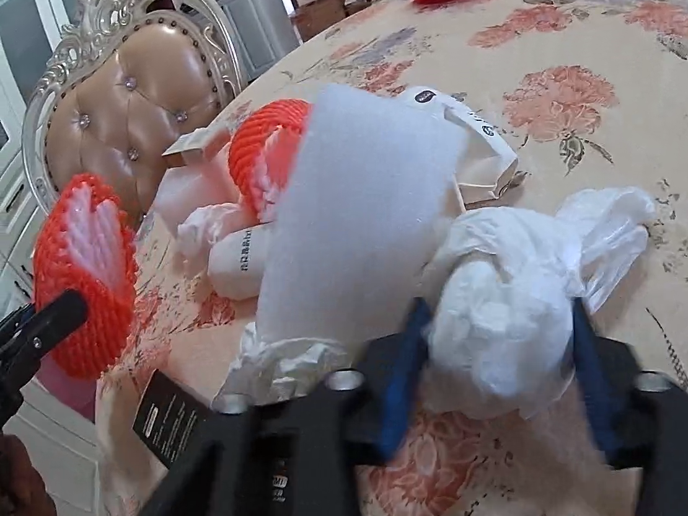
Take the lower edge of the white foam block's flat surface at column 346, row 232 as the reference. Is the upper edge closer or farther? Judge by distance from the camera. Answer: Closer.
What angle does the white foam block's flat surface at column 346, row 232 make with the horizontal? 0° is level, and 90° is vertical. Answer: 54 deg.
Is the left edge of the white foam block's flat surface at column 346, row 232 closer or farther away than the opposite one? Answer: Farther away.
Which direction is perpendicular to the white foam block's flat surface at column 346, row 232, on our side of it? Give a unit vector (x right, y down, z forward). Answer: [-0.16, 0.21, -0.96]
